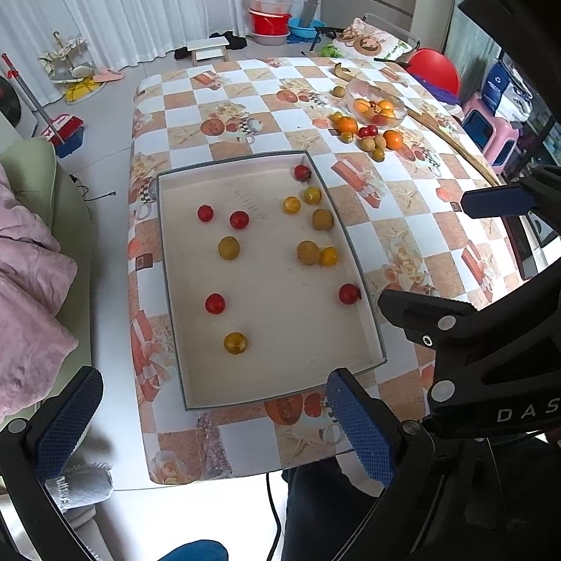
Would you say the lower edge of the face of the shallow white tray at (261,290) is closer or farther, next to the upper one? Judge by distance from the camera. Closer.
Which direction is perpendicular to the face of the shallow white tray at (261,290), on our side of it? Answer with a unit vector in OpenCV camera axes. x=0.13, y=-0.34, z=-0.93
